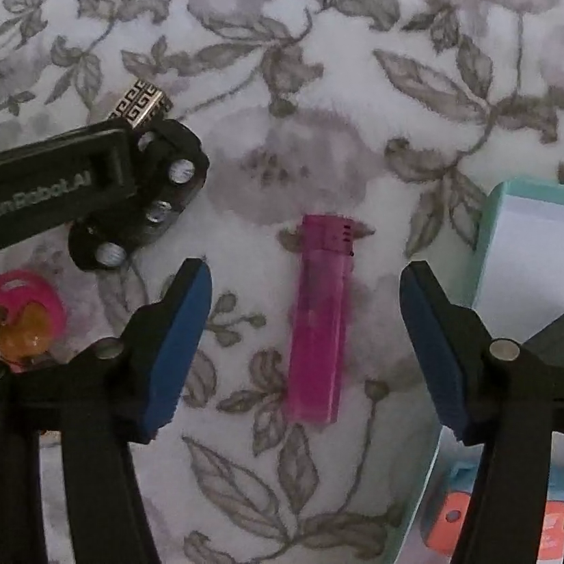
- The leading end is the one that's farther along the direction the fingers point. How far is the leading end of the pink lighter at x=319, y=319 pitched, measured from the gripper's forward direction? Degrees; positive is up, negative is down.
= 56
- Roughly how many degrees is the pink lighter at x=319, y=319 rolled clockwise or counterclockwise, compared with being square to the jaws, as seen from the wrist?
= Clockwise by 8 degrees.
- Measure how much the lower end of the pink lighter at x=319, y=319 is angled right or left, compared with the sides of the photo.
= Left by 7 degrees.
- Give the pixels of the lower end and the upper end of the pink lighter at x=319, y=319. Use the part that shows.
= x=306, y=422 and x=331, y=215
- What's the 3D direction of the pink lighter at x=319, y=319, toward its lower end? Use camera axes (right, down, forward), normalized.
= (-0.13, 0.99, -0.04)
